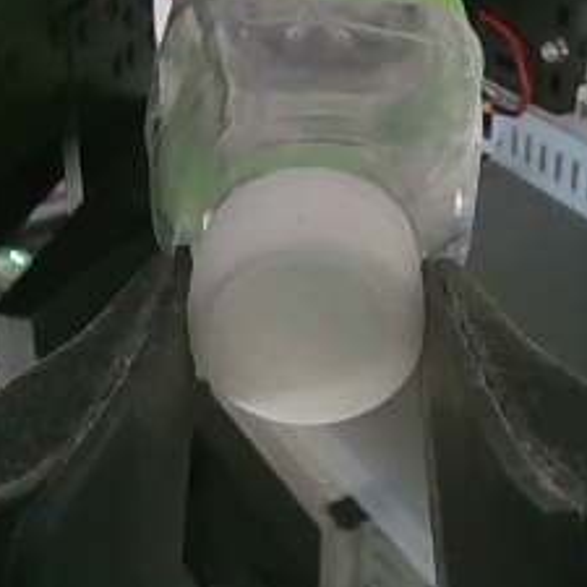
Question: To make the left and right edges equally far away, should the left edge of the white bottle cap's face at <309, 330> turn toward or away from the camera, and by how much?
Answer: turn it away from the camera by 1 degree

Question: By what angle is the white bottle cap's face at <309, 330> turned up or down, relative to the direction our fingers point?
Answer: up by 31 degrees

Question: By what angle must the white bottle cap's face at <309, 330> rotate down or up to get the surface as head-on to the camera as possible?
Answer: turn it up by 29 degrees

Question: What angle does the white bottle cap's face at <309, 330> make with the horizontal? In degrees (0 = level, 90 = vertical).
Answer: 59 degrees

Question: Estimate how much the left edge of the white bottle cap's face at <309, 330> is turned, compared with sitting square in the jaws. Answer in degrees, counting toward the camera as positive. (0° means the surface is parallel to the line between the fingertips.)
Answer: 2

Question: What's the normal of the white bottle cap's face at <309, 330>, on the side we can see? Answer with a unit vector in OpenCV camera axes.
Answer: x=0.00, y=0.46, z=-0.89

